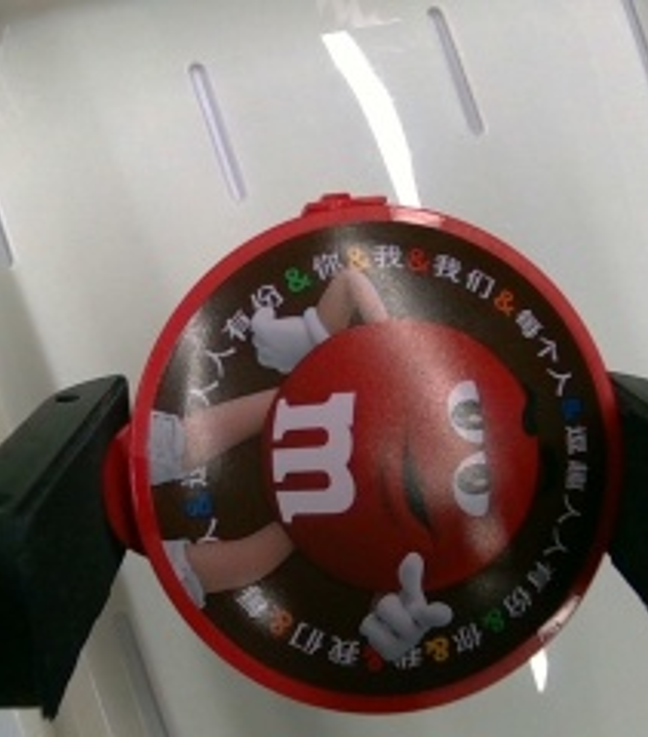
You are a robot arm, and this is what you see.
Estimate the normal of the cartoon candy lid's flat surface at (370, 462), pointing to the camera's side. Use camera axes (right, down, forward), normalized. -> x=0.09, y=-0.02, z=-1.00
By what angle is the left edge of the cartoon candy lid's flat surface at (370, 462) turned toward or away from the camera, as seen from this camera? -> 9 degrees toward
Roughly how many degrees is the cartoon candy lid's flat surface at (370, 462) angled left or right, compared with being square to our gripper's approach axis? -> 3 degrees right
